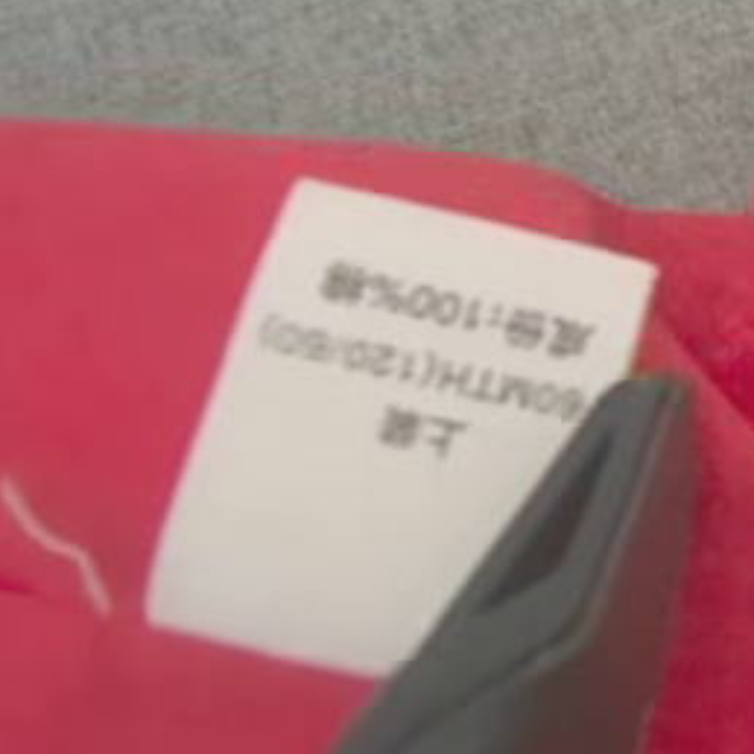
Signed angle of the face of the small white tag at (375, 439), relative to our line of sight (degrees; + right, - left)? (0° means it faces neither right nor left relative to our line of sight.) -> -18
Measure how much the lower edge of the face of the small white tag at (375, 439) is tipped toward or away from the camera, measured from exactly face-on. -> 5° toward the camera
